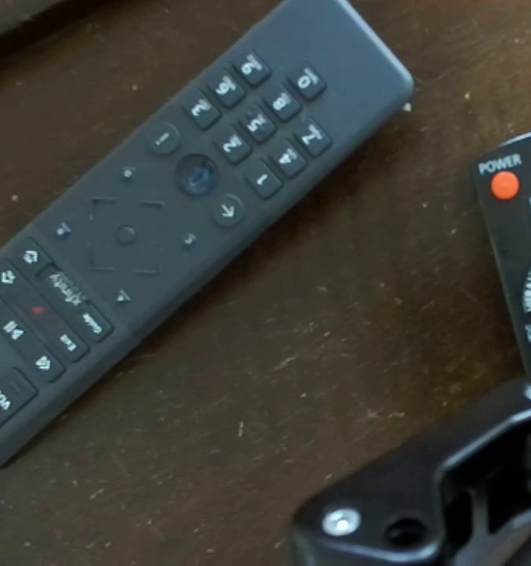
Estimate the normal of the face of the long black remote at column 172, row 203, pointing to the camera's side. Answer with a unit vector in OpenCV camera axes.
(-0.36, 0.01, -0.93)
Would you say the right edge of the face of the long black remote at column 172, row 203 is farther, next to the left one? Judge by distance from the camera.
No.
